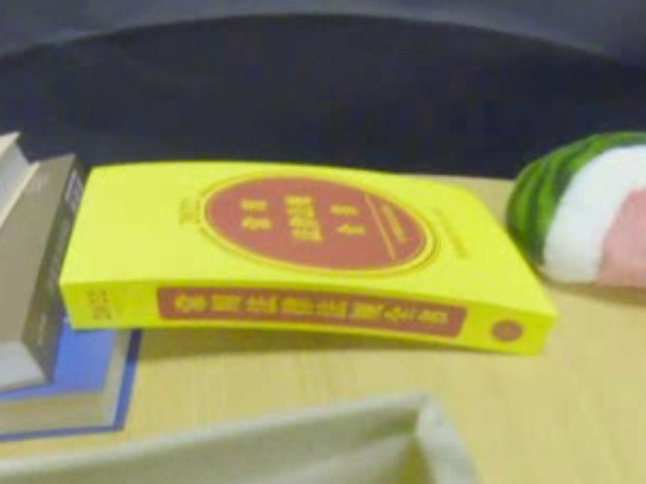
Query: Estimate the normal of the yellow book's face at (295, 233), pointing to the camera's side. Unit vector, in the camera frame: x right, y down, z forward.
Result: (0.10, -0.83, -0.54)
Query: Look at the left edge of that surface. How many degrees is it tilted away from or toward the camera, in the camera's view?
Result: toward the camera by 7°
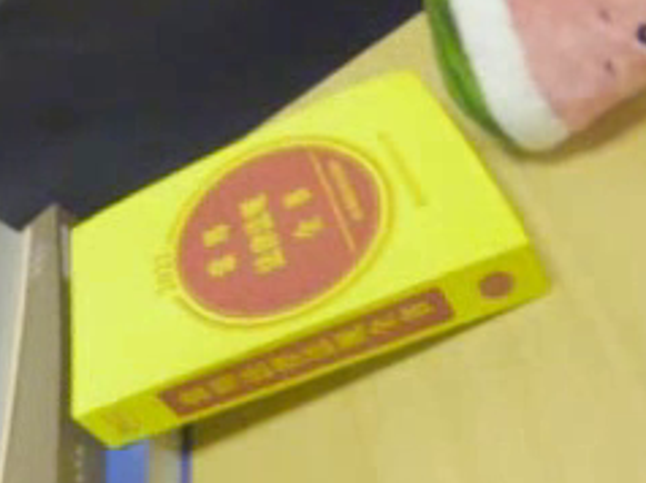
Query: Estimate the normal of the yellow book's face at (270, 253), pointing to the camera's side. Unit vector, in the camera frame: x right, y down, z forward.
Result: (-0.42, -0.61, -0.67)
